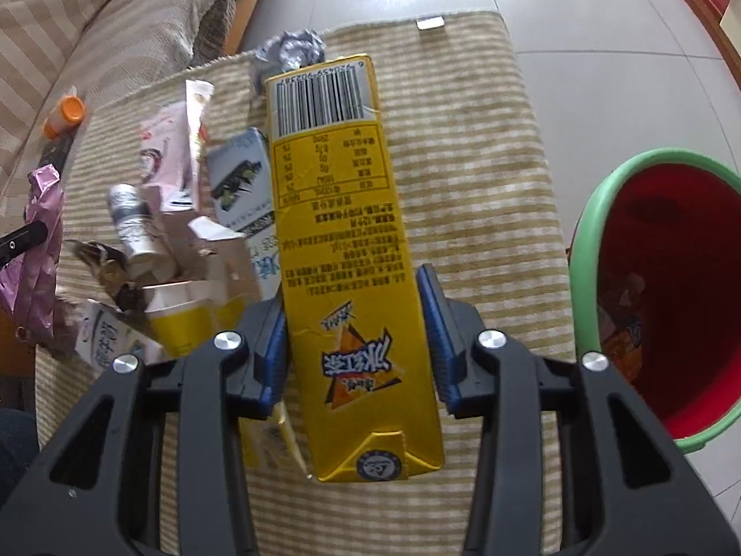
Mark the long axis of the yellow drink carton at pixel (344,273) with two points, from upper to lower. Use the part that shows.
(319,59) and (376,482)

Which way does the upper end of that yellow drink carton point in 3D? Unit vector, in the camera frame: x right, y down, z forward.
[-0.14, -0.99, 0.03]

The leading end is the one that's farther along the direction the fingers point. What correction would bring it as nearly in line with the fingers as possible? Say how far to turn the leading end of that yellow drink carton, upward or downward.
Turn it 58 degrees down

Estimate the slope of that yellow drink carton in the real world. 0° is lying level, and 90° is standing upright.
10 degrees

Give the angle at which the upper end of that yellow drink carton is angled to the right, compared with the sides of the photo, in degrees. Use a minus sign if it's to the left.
-8

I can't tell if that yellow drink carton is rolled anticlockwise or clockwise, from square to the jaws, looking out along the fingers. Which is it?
Anticlockwise

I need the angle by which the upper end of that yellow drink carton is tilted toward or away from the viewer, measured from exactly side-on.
5 degrees away

